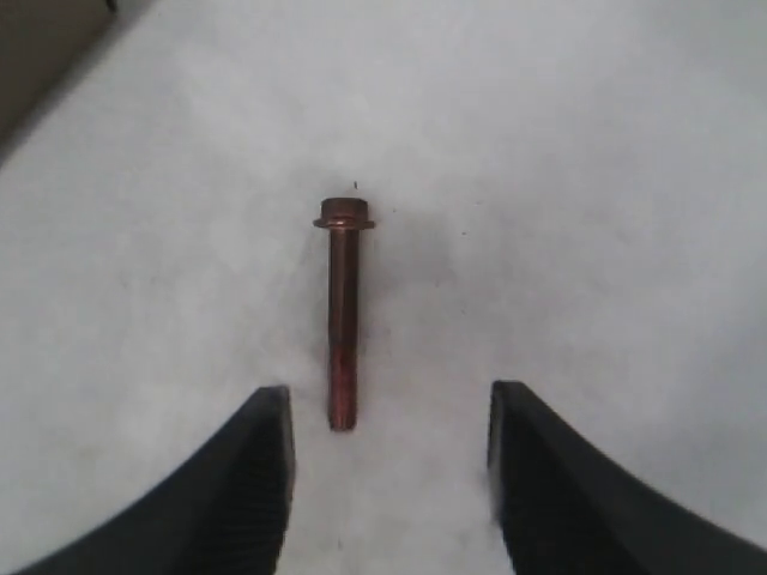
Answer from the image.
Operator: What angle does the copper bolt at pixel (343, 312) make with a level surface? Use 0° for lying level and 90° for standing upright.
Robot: 5°
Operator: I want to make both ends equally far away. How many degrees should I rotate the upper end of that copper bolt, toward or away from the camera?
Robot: turn it away from the camera by 7°
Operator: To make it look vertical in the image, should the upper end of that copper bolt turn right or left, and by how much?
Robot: turn it left by 1°
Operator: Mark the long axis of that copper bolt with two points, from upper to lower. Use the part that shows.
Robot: (346, 198) and (340, 430)
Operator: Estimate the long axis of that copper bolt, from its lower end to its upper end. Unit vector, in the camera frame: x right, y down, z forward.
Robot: [0.03, -1.00, -0.08]
